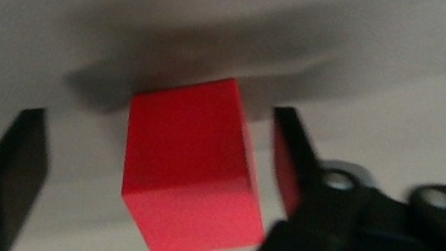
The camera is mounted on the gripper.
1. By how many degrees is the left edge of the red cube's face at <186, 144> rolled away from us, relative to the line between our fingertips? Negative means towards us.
11
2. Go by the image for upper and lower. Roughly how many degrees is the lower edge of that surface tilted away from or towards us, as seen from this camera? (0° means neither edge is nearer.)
27° towards
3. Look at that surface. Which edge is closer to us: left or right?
right
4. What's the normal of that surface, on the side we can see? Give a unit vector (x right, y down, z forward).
[-0.15, -0.47, -0.87]
